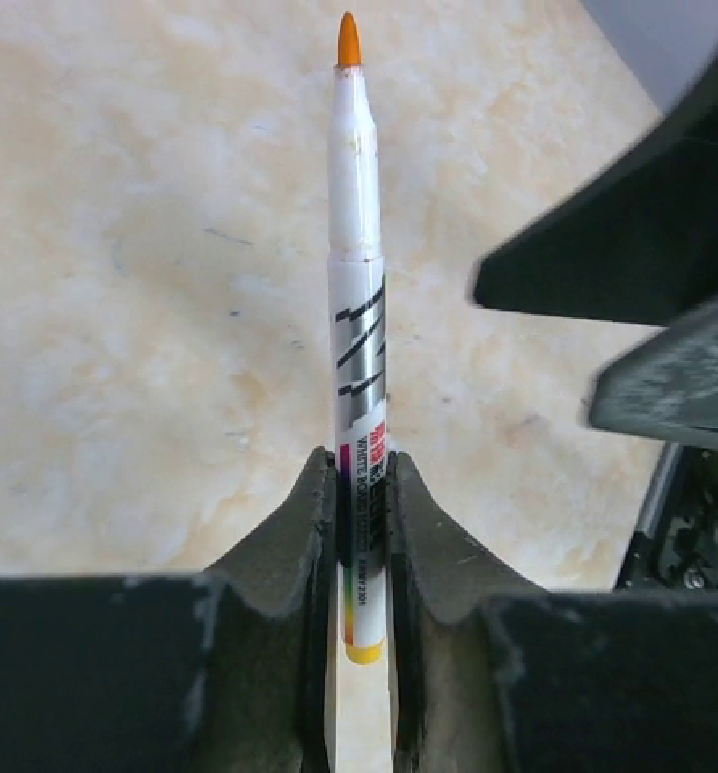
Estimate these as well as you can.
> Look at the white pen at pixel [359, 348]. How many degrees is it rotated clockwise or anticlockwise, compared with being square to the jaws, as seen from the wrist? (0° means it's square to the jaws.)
0°.
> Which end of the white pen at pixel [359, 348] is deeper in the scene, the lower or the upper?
Lower.
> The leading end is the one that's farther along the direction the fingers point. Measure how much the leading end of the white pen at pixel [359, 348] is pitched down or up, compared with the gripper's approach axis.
Up by 66°.
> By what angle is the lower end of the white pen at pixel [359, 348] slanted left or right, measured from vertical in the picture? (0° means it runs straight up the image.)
Right by 1°.
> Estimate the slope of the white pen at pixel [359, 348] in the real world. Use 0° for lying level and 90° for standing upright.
29°.
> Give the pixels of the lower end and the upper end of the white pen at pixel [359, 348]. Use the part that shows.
[365, 664] and [354, 13]
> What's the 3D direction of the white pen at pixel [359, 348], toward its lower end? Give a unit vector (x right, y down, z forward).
(0.02, 0.90, 0.43)
